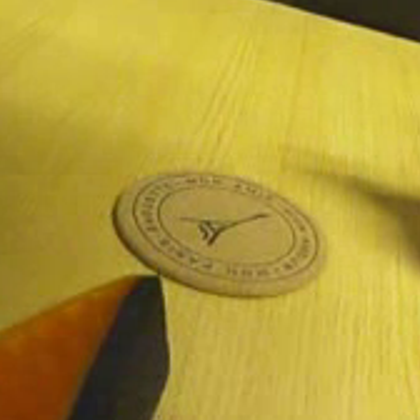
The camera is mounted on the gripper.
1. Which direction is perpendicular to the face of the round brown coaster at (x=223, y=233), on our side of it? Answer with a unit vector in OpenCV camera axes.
x=0.26, y=-0.77, z=-0.58
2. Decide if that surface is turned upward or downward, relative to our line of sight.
up
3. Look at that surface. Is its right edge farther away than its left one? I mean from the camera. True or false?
true
